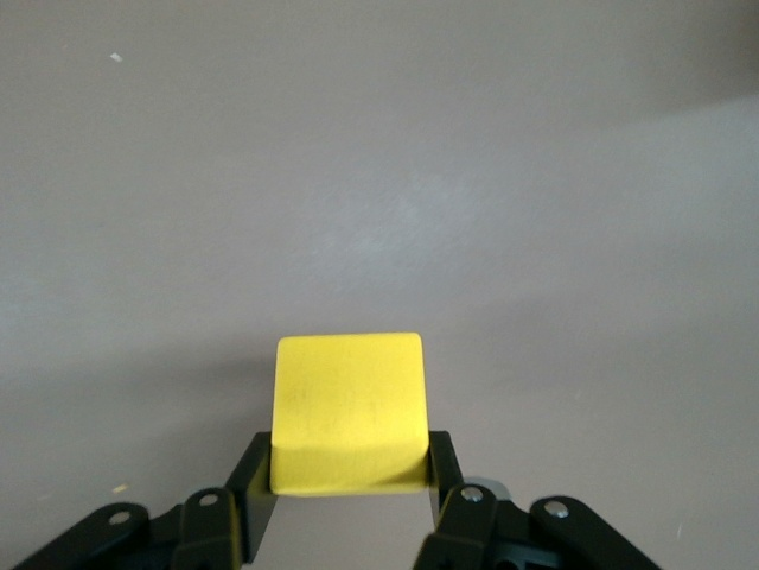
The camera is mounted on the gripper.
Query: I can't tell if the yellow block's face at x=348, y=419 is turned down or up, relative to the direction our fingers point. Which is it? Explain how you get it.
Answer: Normal (right, down, forward): [-0.02, -0.37, -0.93]
Fingers: [0.00, -0.11, 0.99]
Result: Up
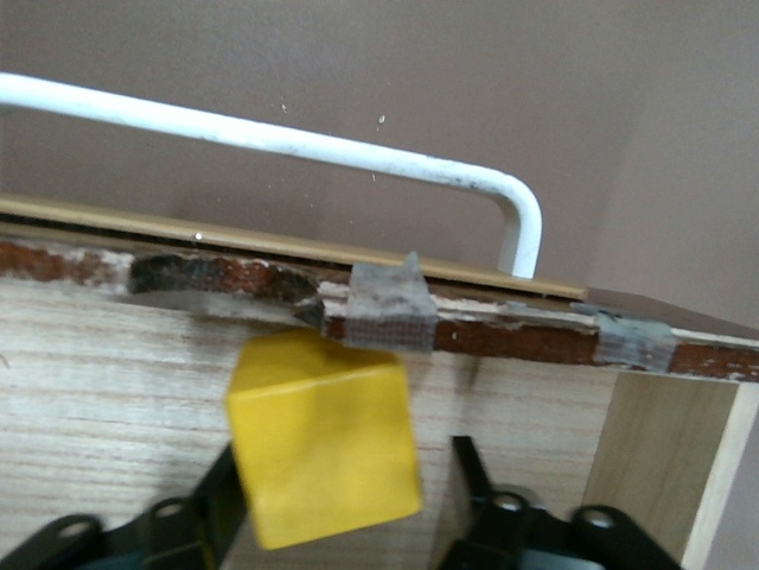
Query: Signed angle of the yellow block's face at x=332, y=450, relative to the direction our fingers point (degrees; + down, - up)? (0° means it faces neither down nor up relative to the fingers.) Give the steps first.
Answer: Normal (right, down, forward): [0.17, 0.19, -0.97]
Fingers: [0.00, -0.11, 0.99]
Result: 5
